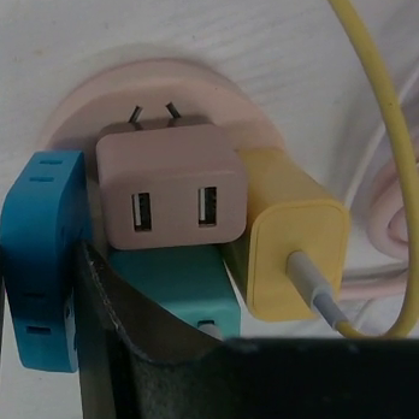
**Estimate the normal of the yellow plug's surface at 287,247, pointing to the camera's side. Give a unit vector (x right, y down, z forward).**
(0.24, 0.38, -0.90)

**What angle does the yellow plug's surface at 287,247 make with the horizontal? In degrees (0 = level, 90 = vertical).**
6°

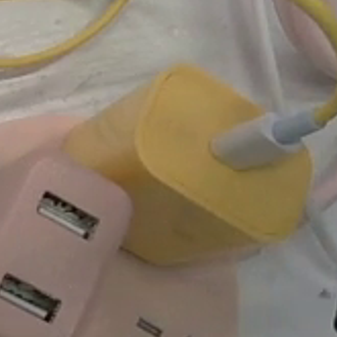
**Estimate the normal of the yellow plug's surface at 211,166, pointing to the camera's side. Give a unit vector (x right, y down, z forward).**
(0.50, -0.19, -0.85)

